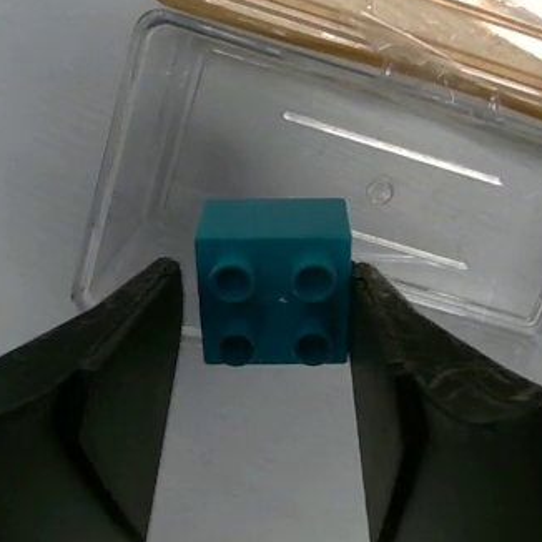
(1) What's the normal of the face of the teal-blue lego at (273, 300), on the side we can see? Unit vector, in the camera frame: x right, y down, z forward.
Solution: [0.00, 0.46, -0.89]
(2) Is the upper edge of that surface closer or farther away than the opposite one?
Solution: Closer
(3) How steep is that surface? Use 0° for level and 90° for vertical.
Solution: 6°
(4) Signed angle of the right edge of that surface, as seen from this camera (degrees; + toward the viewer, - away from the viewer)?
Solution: 0
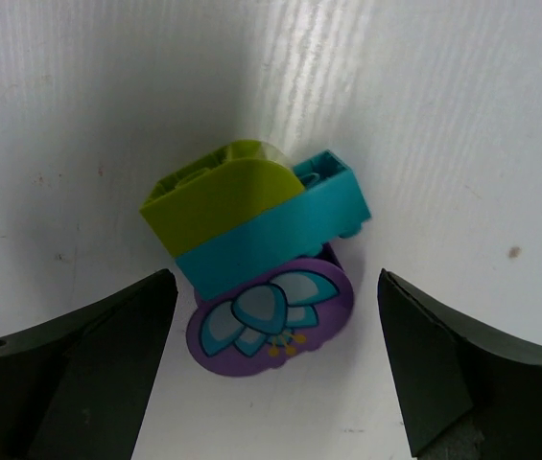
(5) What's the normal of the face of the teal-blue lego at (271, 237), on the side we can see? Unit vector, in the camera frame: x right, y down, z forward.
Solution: [0.11, 0.38, -0.92]
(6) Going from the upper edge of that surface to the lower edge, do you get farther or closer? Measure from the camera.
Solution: Farther
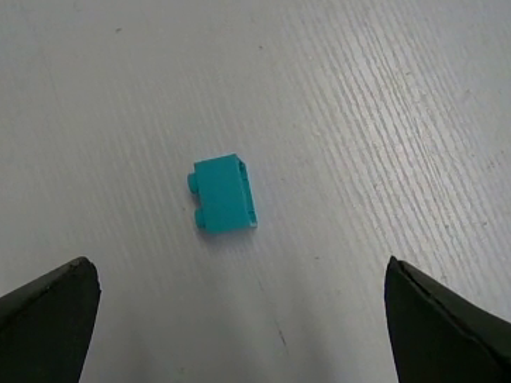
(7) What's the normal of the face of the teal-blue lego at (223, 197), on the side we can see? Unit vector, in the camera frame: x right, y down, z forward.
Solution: [-0.09, -0.04, -0.99]
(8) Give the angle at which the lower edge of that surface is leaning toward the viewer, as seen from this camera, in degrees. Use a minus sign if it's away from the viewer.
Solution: 2
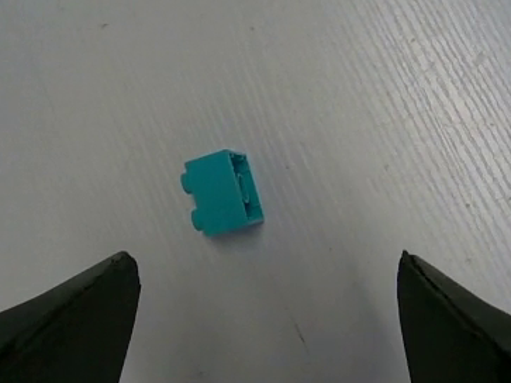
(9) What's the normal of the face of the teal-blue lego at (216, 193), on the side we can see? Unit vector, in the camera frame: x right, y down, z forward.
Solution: [-0.22, 0.04, -0.97]
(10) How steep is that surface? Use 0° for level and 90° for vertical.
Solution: 2°
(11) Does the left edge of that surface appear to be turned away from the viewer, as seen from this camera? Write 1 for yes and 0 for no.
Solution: 1
